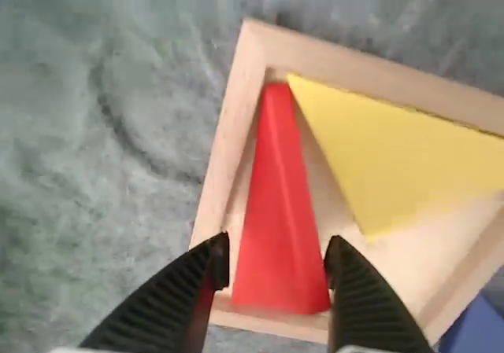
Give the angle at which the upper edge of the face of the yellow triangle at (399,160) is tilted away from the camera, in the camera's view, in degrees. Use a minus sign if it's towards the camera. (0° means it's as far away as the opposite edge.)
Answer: -29
